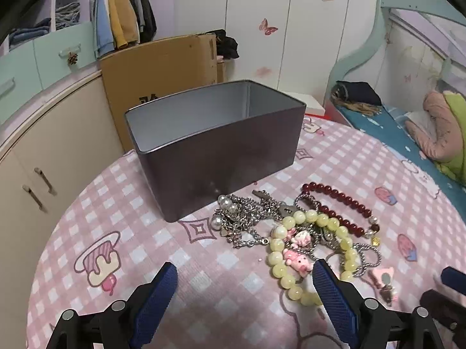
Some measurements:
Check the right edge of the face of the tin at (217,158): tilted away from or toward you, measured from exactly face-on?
away
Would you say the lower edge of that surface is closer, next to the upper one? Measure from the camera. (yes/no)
no
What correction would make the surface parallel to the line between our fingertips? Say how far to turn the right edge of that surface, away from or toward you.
turn it 35 degrees toward me
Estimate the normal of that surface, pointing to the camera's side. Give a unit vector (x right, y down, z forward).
[0.55, 0.55, -0.63]
